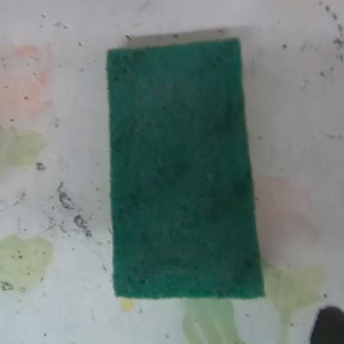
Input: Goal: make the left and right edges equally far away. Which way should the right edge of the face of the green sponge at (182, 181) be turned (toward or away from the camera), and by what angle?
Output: Turn it 1° away from the camera.
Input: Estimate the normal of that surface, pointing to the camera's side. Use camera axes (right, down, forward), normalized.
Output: (-0.05, -0.01, -1.00)
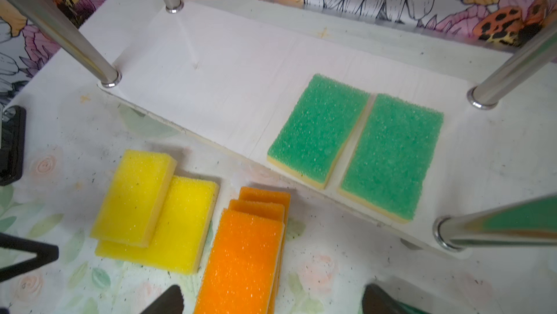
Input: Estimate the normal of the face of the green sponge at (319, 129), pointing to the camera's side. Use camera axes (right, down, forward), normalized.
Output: (-0.06, -0.43, -0.90)
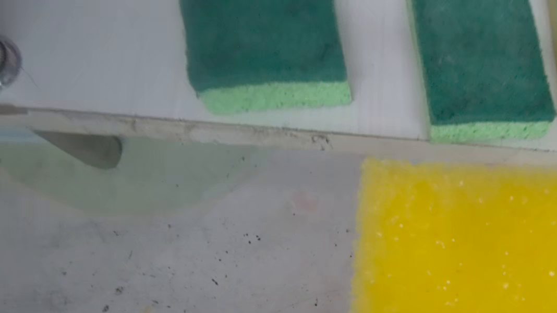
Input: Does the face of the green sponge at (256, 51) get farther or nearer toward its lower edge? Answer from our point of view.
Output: Nearer.
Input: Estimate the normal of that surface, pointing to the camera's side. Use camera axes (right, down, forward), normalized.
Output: (-0.31, -0.46, -0.83)
